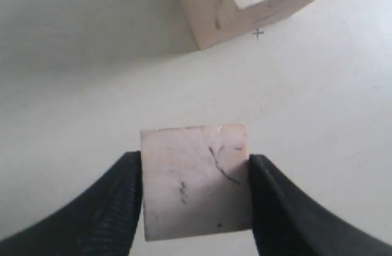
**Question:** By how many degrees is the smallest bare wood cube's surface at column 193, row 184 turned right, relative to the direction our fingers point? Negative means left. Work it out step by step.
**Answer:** Normal (right, down, forward): x=0.14, y=-0.01, z=-0.99
Fingers: x=0.00, y=-0.45, z=0.89
Result: 9

